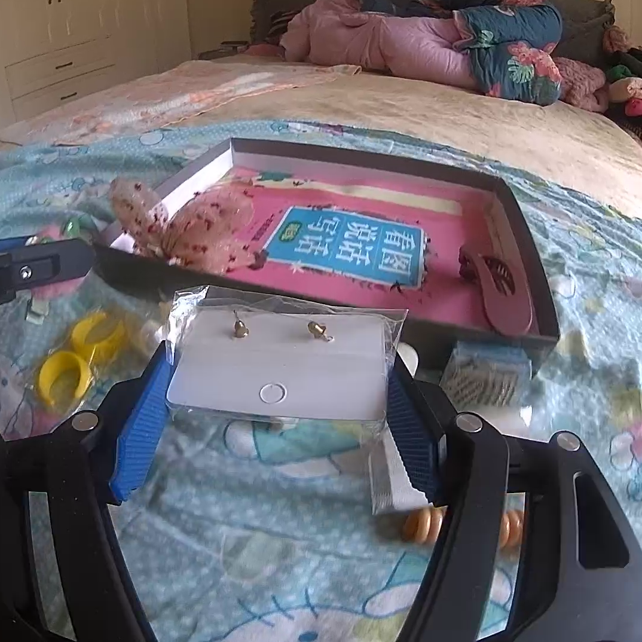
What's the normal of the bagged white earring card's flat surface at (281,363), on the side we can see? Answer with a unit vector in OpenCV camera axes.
[0.00, -0.56, -0.83]

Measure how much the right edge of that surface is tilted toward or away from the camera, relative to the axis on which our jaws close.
6° toward the camera

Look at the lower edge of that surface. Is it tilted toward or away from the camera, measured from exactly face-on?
toward the camera

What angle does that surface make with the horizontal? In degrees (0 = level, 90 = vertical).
10°

